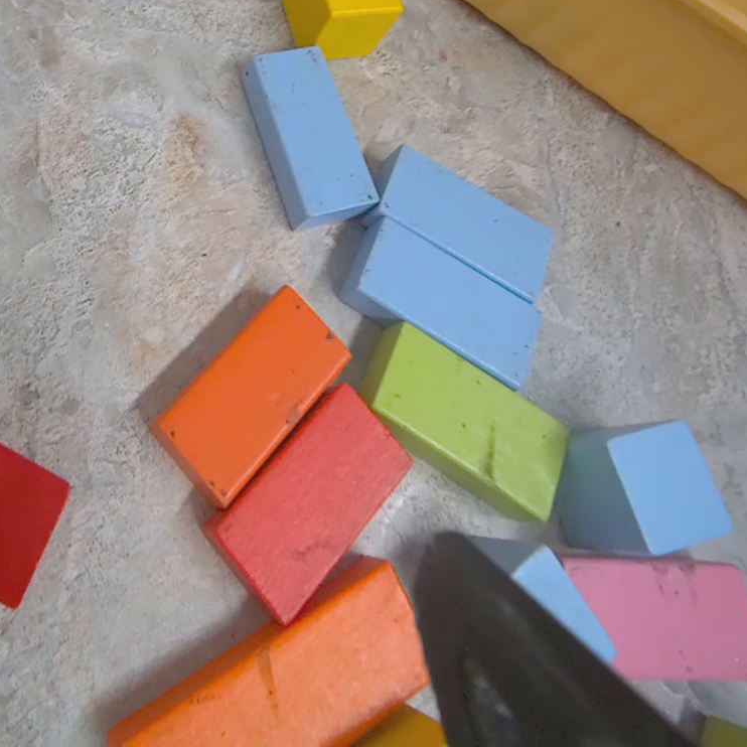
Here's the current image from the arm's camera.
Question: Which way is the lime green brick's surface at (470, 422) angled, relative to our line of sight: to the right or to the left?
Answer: right

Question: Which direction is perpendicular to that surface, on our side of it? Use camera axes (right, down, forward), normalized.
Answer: [0.45, -0.12, -0.89]

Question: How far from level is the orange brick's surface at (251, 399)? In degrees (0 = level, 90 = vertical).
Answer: 1 deg

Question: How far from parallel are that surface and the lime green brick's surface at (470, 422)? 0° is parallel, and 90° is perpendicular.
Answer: 2 deg

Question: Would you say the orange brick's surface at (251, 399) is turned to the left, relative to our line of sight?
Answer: no

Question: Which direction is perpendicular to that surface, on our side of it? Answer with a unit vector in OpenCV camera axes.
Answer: [0.43, -0.14, -0.89]

